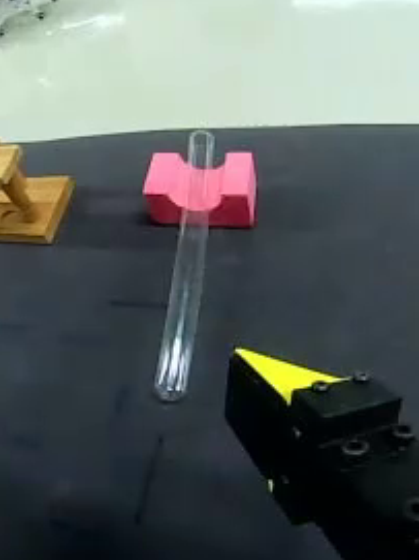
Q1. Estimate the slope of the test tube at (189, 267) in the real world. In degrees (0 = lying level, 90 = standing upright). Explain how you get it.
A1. Ends: upper (202, 130); lower (167, 401)
Axis, lower to upper (right, down, forward): [0.10, -0.94, 0.33]
Up: [-0.13, -0.51, -0.85]
Result: 11 deg

